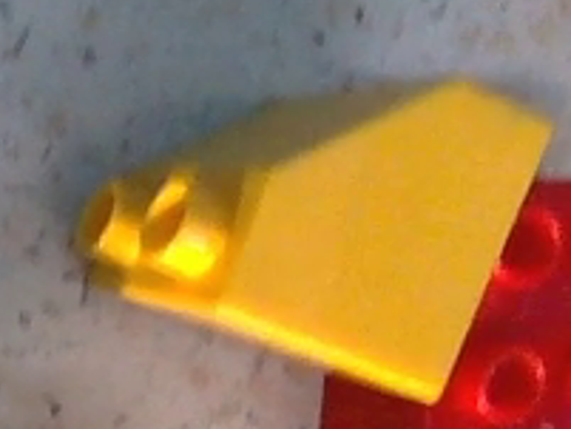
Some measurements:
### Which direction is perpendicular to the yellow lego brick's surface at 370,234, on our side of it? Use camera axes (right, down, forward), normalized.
x=0.55, y=0.04, z=-0.83

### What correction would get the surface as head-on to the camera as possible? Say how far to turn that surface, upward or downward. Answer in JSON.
{"turn": "up", "degrees": 4}

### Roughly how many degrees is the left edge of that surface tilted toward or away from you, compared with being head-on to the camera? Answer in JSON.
{"direction": "toward", "degrees": 37}

